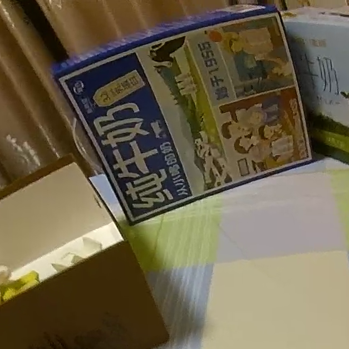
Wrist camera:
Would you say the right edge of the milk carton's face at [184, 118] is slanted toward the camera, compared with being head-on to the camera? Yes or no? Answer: no
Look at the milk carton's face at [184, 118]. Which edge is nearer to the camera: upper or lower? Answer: the upper edge
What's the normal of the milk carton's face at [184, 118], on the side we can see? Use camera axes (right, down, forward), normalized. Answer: [0.26, 0.37, -0.89]
